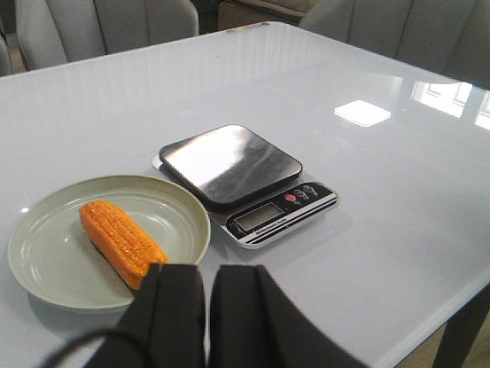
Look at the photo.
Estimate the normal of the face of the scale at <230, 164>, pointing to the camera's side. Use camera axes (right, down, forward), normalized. (0.08, -0.81, -0.58)
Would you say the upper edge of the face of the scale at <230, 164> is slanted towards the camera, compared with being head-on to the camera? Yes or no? No
